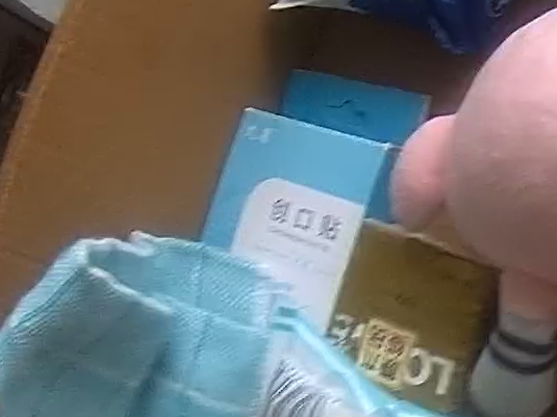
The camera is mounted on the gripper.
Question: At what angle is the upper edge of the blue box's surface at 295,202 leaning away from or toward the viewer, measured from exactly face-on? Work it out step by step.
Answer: Normal (right, down, forward): x=-0.56, y=-0.21, z=-0.80
Result: 15 deg away

